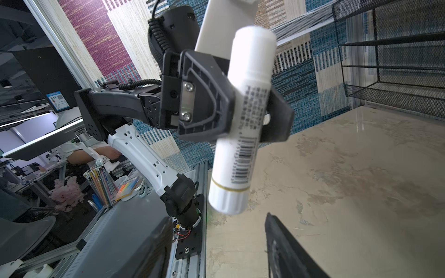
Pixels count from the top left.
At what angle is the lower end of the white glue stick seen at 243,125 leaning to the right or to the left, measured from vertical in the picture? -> 11 degrees to the left
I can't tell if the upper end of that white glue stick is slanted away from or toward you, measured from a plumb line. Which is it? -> Away from me
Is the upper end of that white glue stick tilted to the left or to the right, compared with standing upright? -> To the right
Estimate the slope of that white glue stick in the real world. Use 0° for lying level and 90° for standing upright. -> 55 degrees
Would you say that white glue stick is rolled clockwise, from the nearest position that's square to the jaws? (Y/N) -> Y
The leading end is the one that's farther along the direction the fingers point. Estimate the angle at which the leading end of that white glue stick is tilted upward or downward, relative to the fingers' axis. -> 72 degrees upward
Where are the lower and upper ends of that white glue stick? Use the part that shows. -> 226,213 and 262,26
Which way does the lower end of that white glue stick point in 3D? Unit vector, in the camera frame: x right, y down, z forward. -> (-0.19, 0.97, 0.16)
